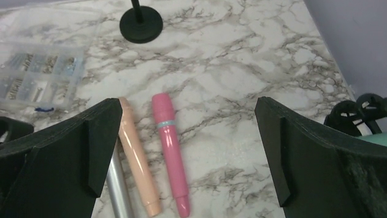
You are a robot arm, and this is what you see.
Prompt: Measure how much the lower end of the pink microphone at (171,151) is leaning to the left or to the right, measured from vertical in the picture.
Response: 11° right

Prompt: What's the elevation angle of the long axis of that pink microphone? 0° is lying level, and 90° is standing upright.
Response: 4°

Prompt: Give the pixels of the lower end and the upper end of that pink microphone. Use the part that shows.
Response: (185,217) and (160,93)

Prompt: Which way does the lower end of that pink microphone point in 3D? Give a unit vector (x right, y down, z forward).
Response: x=0.23, y=0.95, z=-0.20

